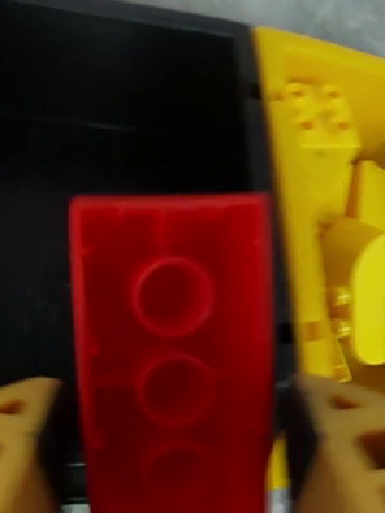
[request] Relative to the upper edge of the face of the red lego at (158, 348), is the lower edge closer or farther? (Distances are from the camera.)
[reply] Farther.
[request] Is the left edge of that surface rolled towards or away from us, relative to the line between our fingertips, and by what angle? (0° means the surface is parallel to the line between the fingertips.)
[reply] Towards by 5 degrees.
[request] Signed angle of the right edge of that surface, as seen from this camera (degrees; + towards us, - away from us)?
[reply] -3
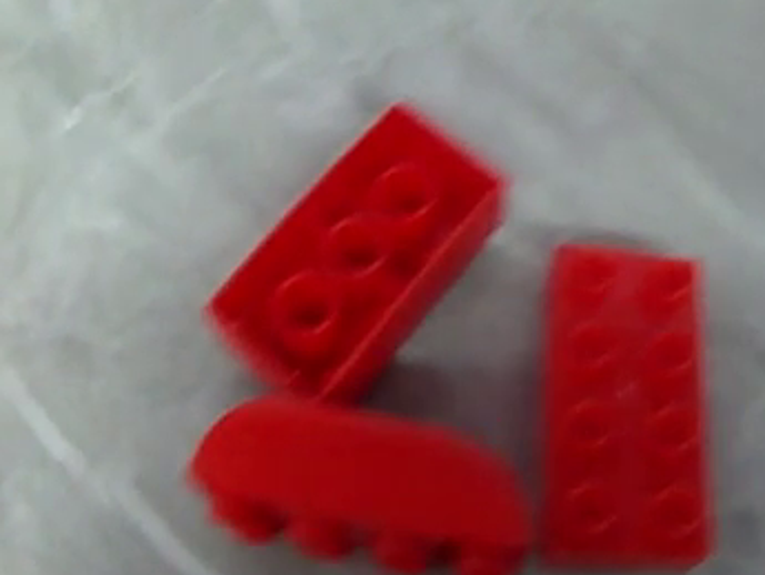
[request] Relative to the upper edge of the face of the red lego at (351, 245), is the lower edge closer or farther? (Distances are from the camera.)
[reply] Closer.
